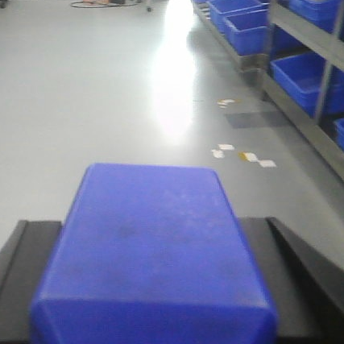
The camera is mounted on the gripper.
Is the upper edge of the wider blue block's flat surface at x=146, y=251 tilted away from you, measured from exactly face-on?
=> Yes.
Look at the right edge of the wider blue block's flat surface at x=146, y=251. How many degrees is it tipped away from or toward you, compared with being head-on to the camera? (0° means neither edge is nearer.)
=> 2 deg away from me.
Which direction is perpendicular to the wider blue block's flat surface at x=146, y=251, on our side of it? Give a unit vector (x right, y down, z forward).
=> (0.06, -0.87, -0.49)
